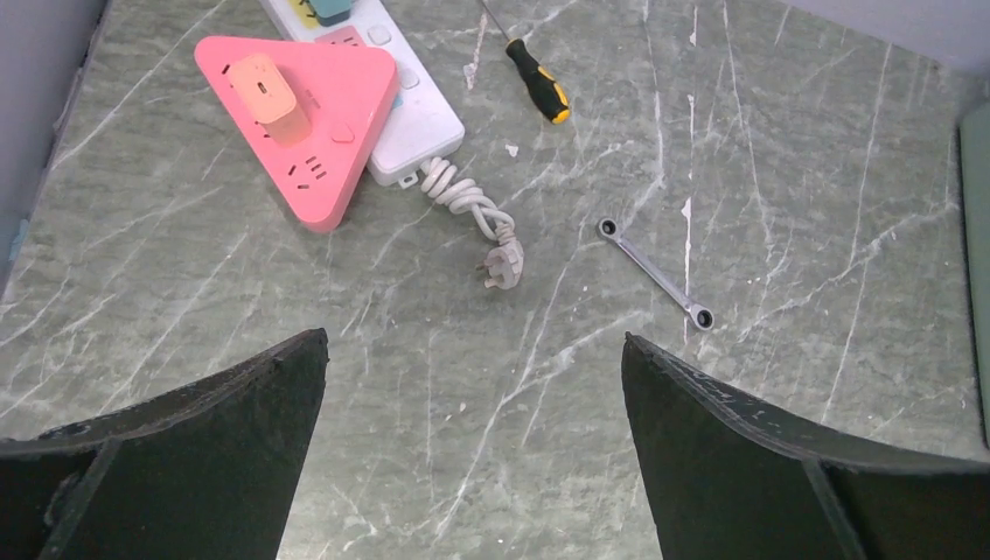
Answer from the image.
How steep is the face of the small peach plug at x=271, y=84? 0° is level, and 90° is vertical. 10 degrees
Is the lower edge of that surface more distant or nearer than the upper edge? nearer
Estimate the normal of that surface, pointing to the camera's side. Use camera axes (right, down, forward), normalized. x=0.11, y=-0.14, z=-0.98
